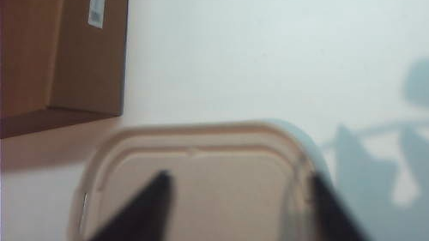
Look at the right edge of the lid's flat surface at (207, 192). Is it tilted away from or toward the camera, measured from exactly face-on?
Toward
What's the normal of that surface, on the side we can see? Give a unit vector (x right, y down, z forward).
[-0.60, -0.07, -0.80]
